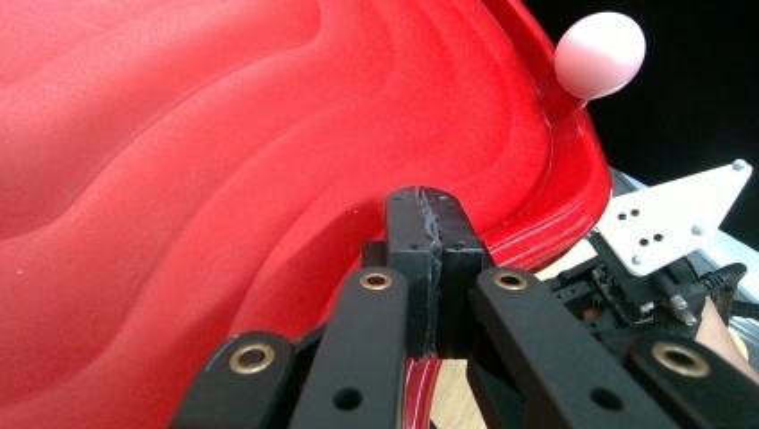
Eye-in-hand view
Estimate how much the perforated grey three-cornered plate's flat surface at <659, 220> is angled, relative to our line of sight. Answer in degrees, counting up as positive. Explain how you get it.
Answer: Normal (right, down, forward): (-0.43, -0.56, -0.71)
Result: 33
